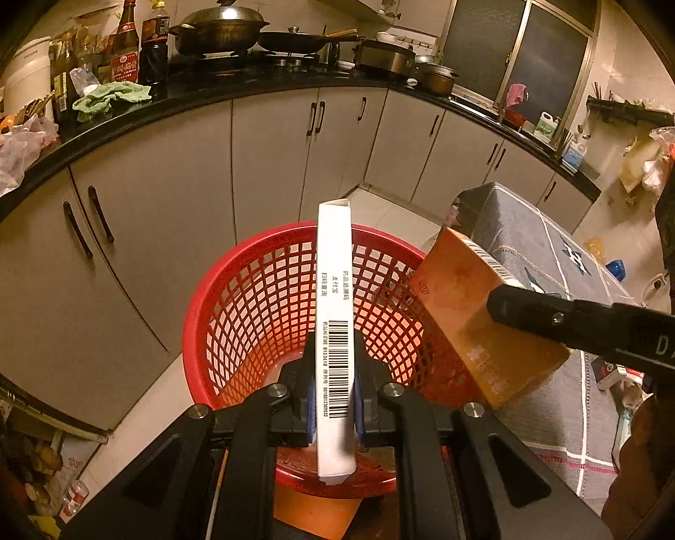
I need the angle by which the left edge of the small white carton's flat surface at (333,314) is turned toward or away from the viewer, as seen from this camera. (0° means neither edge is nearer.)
7° toward

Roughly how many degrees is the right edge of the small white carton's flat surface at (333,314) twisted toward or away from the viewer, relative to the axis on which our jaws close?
7° away

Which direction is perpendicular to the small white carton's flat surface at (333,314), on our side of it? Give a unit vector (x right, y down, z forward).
(0.14, -0.32, -0.94)

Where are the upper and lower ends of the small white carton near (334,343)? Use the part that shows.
(333,199) and (336,484)

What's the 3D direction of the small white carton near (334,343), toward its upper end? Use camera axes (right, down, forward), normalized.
(-0.01, -0.95, 0.32)

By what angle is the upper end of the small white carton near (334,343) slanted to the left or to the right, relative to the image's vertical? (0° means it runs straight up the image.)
0°

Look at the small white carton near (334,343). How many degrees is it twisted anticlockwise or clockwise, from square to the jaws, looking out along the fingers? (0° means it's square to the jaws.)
1° anticlockwise

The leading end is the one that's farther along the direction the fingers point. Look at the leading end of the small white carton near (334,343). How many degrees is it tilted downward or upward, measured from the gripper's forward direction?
56° up

